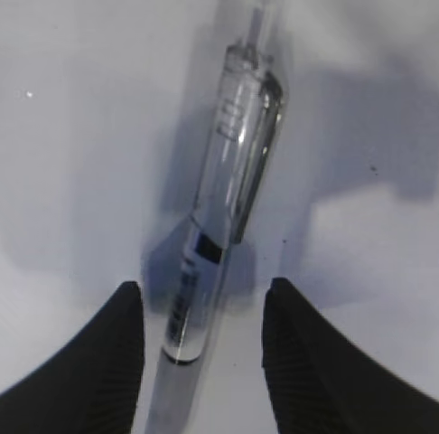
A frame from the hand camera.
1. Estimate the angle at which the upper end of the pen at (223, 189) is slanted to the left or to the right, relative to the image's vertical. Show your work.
Ends: upper (268, 9); lower (180, 364)
Result: right by 14°
